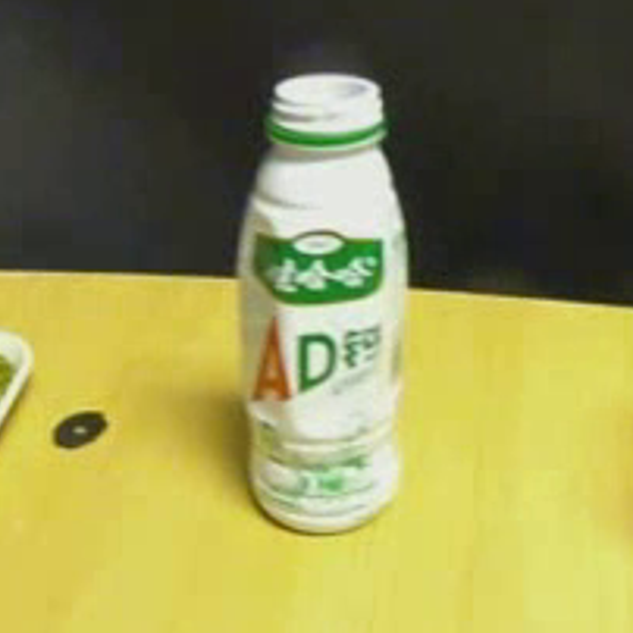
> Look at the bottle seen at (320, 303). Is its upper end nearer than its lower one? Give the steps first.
Ends: upper (328, 73); lower (326, 534)
Axis, lower to upper (right, down, forward): x=-0.01, y=-0.92, z=-0.40
Result: Yes.
